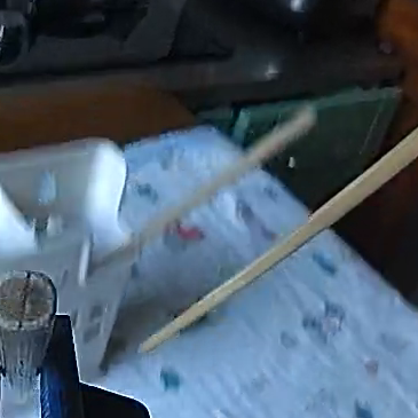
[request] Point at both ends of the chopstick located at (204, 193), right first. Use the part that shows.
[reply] (316, 113) and (90, 271)
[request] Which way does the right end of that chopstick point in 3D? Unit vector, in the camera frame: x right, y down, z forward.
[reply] (0.71, -0.47, -0.53)
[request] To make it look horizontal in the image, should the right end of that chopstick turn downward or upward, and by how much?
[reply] Turn it 35° downward
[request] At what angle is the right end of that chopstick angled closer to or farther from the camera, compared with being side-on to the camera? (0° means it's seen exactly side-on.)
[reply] 33° closer to the camera
